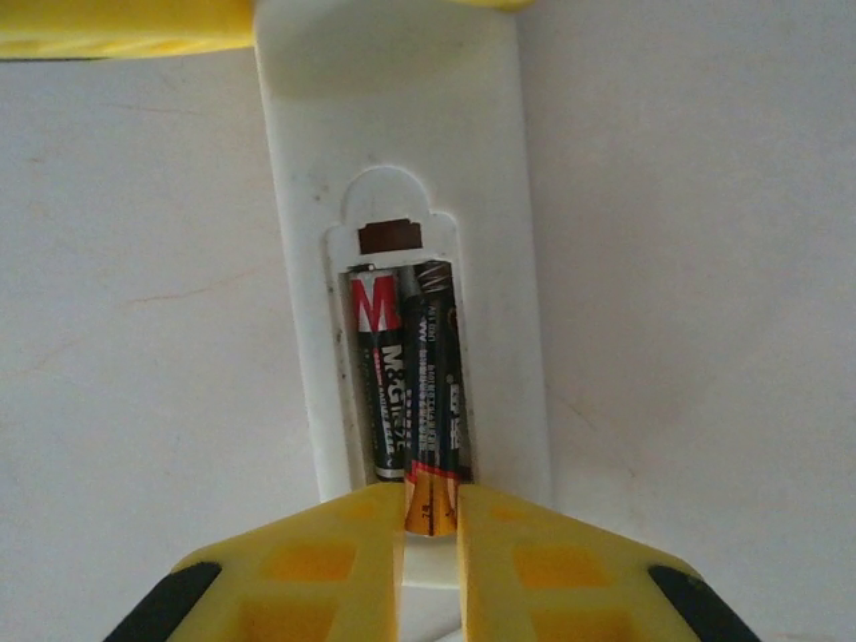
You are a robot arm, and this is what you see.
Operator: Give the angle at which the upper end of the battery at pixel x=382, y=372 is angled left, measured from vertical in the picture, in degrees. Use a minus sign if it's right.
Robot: 5
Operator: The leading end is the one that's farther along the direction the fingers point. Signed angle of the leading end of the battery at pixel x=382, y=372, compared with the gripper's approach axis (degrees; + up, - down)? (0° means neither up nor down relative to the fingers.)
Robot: 72
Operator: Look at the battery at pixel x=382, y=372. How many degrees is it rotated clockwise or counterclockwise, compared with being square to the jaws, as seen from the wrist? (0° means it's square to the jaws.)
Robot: counterclockwise by 5 degrees
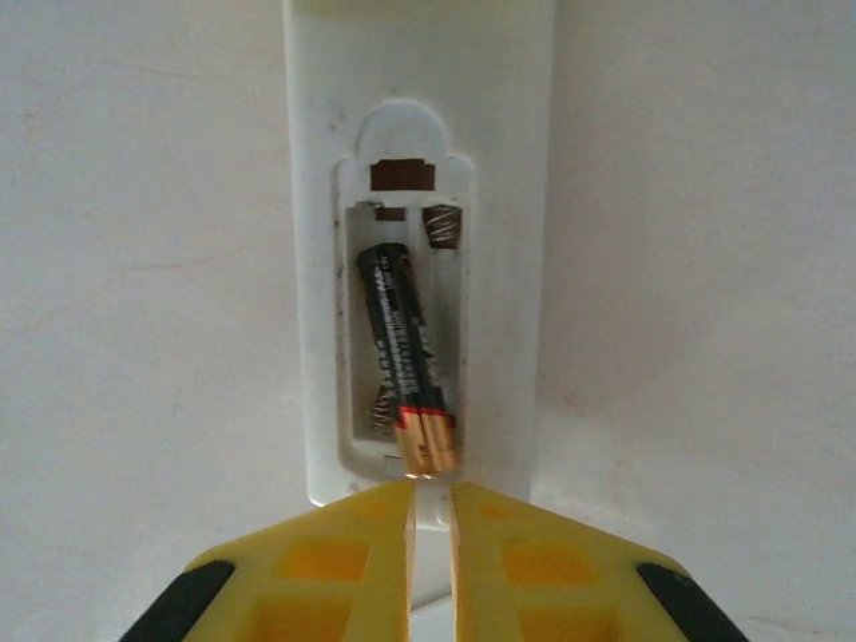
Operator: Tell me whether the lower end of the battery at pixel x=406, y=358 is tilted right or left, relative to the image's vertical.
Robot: right
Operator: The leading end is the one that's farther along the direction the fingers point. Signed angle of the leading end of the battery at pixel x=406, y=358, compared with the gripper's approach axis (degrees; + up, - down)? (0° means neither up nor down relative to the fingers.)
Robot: 66
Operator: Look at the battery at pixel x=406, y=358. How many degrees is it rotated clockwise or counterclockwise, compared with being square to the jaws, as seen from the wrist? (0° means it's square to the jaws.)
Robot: counterclockwise by 14 degrees
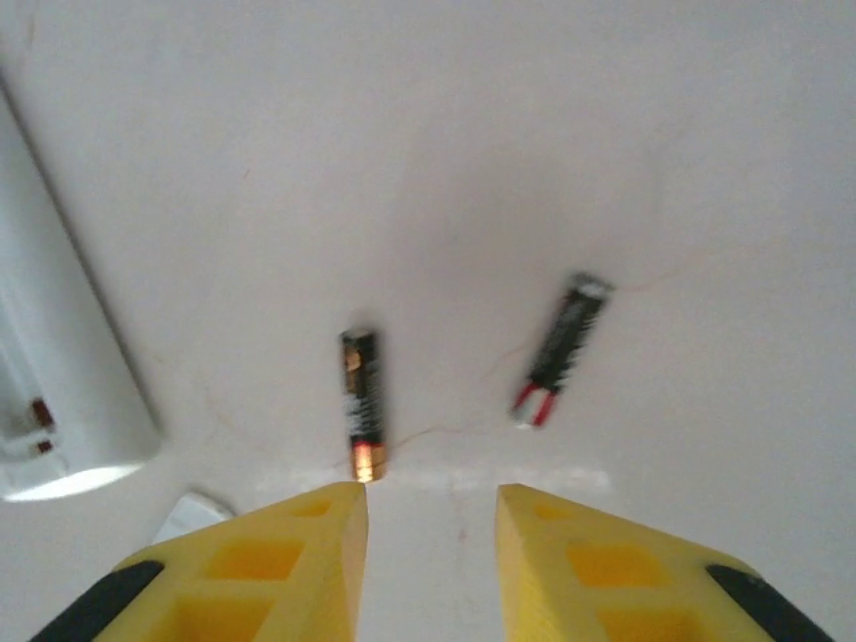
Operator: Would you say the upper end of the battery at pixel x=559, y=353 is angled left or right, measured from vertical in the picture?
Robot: right
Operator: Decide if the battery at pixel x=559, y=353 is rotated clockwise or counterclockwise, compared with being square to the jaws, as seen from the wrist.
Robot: clockwise
